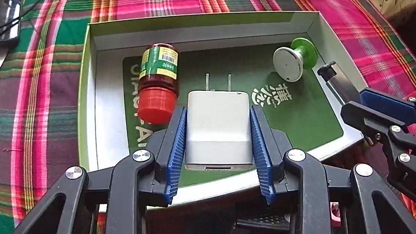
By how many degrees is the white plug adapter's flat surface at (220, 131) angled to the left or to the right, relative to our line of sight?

4° right

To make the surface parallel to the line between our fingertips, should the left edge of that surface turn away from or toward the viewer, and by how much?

Turn it 2° away from the viewer

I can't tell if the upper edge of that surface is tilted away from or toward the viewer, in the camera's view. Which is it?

Away

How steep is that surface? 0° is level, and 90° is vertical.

7°

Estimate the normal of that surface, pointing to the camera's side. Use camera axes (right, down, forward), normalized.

[0.03, -0.37, -0.93]

